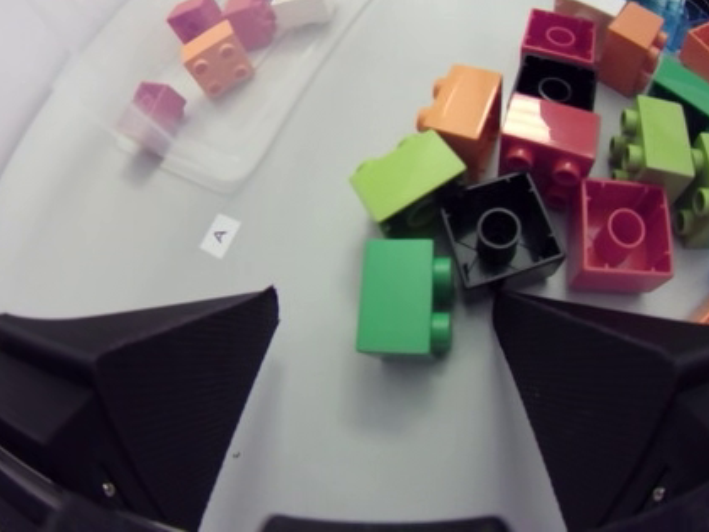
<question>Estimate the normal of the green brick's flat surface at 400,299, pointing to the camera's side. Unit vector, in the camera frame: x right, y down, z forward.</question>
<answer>(-0.27, -0.31, -0.91)</answer>
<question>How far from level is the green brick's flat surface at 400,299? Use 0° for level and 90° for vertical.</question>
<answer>1°</answer>
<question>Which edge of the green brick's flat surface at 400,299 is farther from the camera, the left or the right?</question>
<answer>left</answer>
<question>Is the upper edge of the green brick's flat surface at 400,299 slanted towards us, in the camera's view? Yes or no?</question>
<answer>no</answer>
